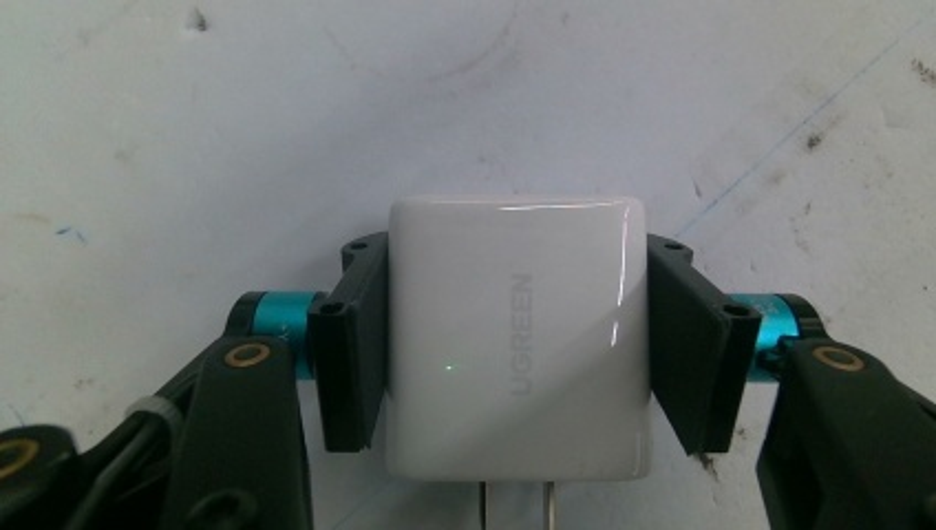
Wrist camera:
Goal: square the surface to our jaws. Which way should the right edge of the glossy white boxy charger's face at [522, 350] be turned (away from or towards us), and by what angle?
turn it 2° away from us

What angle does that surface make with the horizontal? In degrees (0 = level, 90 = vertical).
2°

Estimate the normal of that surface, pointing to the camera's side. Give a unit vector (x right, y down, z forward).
[-0.04, -0.07, -1.00]

